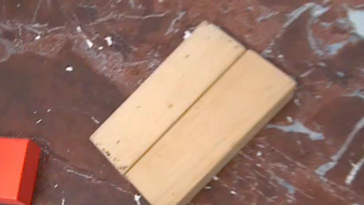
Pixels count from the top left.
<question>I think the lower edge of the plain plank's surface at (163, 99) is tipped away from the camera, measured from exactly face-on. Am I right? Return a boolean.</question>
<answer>False</answer>
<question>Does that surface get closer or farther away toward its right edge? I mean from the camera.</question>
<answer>Closer.</answer>
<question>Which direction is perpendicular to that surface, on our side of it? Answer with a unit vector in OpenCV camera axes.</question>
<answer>[-0.11, -0.42, -0.90]</answer>
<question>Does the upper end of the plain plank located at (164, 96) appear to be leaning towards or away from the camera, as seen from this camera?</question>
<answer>Away.</answer>
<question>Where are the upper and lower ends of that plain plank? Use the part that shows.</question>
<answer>(226, 28) and (107, 159)</answer>
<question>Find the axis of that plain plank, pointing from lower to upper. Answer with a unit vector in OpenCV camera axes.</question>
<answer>[0.67, -0.70, 0.25]</answer>
